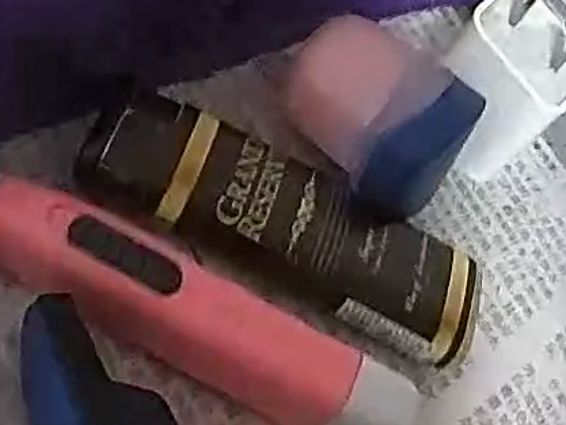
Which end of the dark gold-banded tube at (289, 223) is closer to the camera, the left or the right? Left.
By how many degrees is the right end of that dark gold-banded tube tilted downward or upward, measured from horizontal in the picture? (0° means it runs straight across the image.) 27 deg down.
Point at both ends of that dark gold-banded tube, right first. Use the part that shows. (482, 324) and (91, 124)
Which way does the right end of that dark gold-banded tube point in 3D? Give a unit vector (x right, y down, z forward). [0.87, 0.43, 0.22]
